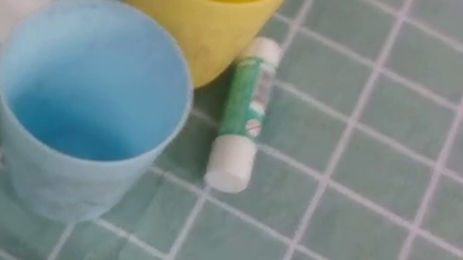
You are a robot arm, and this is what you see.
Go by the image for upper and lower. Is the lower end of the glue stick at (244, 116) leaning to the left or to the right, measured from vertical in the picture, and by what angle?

left by 14°

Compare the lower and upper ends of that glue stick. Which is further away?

upper

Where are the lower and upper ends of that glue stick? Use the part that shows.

(225, 192) and (263, 37)

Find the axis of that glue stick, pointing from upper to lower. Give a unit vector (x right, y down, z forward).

(-0.18, 0.80, -0.58)

